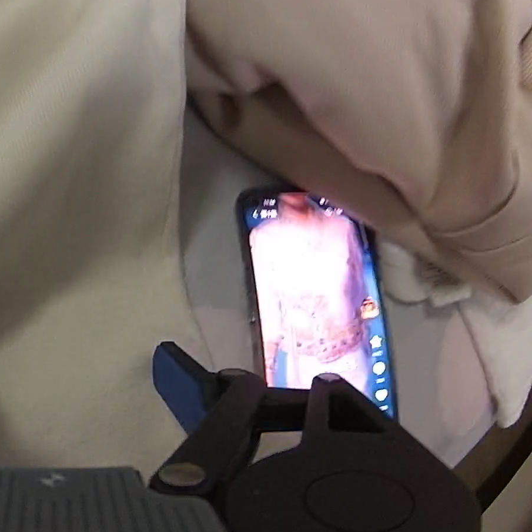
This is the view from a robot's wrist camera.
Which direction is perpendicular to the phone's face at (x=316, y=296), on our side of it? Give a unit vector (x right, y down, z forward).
x=0.31, y=-0.37, z=-0.88
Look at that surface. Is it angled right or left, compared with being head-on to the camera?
right
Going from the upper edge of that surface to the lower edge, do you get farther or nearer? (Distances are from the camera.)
nearer
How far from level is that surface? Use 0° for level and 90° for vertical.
3°
